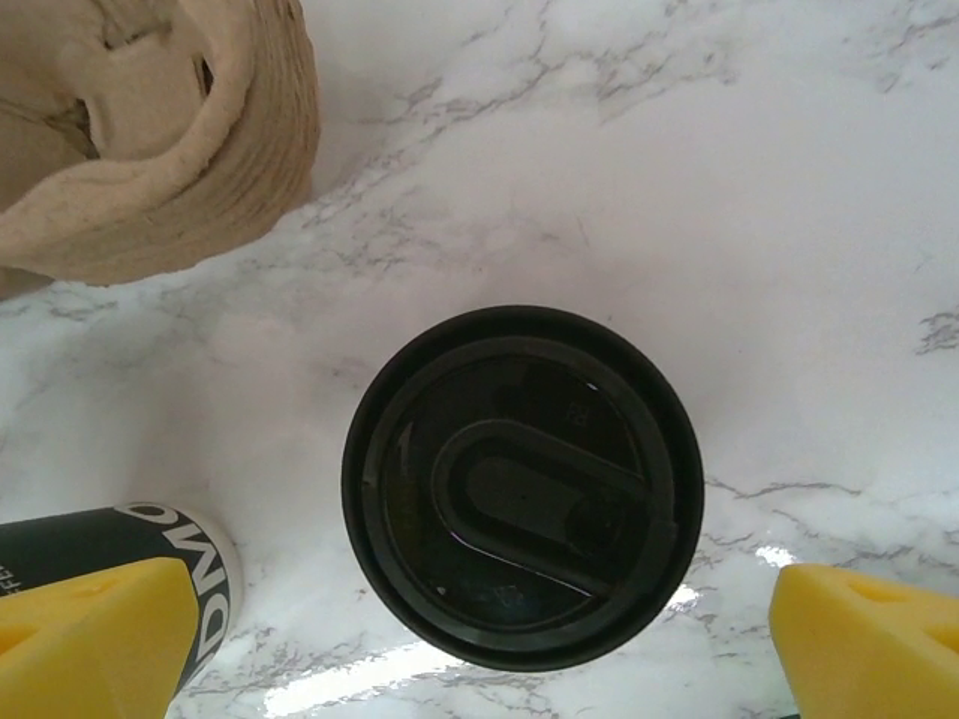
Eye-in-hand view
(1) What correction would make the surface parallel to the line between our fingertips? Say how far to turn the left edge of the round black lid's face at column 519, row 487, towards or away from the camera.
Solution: Turn it towards the camera by 2°
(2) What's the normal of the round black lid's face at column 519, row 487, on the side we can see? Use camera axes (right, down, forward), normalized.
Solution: [-0.05, -0.09, -1.00]
